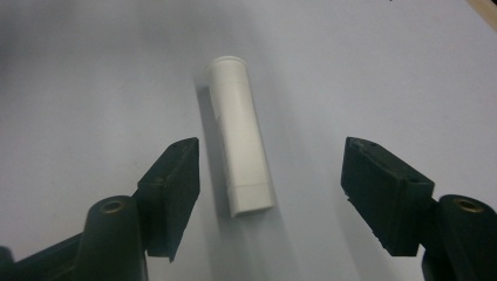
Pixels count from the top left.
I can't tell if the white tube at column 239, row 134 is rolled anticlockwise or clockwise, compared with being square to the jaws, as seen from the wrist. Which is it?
Anticlockwise
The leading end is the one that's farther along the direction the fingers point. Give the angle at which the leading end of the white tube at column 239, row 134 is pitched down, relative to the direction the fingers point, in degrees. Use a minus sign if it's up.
-50
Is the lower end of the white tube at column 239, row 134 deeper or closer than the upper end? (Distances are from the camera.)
Closer
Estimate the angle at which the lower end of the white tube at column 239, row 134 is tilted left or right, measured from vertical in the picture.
12° right
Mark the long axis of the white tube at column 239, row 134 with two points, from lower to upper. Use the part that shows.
column 256, row 211 and column 223, row 57
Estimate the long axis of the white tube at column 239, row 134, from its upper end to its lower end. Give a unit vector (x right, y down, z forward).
x=0.21, y=0.90, z=-0.37
